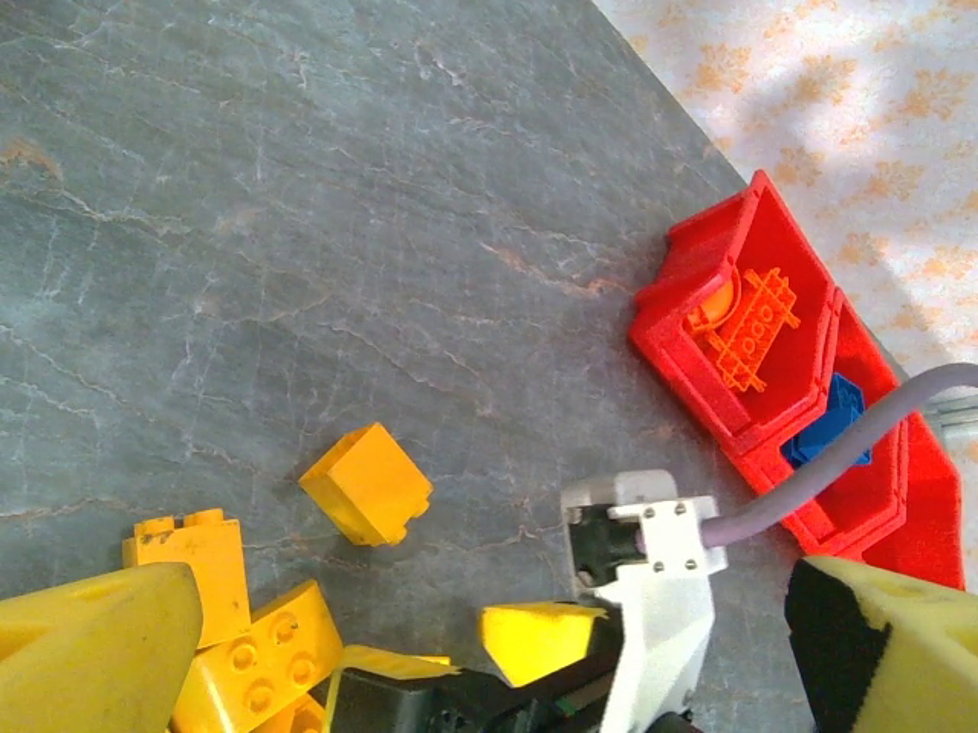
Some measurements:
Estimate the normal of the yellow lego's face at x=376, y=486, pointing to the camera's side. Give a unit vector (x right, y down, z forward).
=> x=0.63, y=-0.25, z=-0.74
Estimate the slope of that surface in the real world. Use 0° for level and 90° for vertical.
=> 1 deg
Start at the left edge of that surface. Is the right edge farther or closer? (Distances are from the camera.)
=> farther
